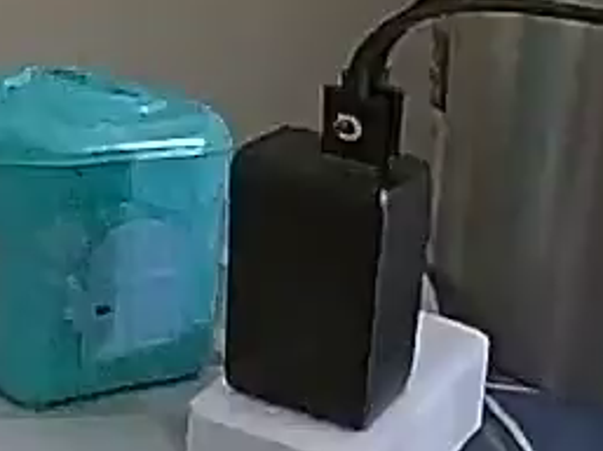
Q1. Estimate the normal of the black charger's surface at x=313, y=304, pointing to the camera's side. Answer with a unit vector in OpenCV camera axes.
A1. [-0.33, 0.28, -0.90]

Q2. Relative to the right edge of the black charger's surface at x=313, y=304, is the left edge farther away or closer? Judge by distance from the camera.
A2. Farther away.

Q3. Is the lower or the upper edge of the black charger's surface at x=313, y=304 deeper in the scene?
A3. Lower.

